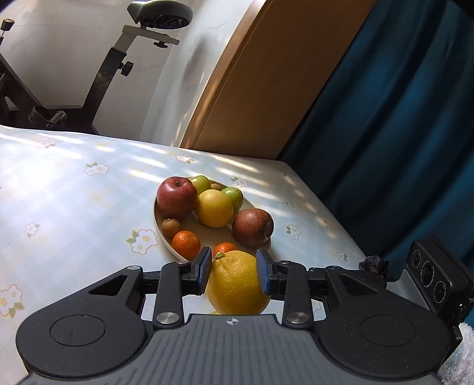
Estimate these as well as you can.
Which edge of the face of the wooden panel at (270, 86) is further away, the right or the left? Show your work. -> Normal (right, down, forward): x=0.42, y=0.70, z=-0.58
Result: The right edge.
